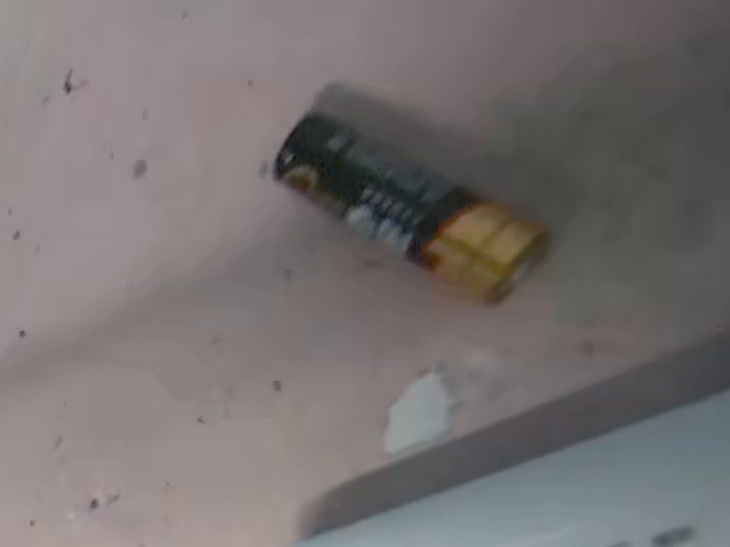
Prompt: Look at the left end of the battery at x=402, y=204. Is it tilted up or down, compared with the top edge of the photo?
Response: up

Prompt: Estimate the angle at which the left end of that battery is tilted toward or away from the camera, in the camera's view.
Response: 22 degrees away

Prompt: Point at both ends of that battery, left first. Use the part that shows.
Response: x=285, y=138 and x=526, y=274

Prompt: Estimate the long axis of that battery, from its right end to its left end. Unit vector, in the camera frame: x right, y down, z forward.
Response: [-0.76, -0.53, 0.36]

